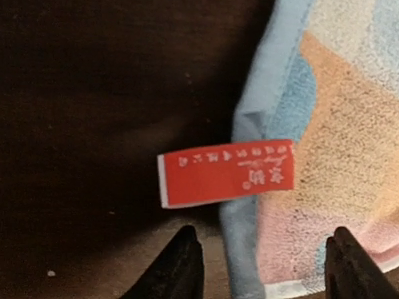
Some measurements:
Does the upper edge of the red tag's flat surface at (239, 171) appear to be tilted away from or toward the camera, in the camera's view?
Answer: Toward the camera
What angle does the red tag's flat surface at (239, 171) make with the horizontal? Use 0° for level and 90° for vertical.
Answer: 18 degrees
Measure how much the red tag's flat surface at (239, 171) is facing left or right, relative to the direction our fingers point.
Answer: 22 degrees right
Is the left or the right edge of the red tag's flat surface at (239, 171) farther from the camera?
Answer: The right edge
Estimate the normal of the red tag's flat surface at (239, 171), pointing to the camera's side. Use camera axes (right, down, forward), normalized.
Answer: x=0.15, y=0.13, z=-0.98
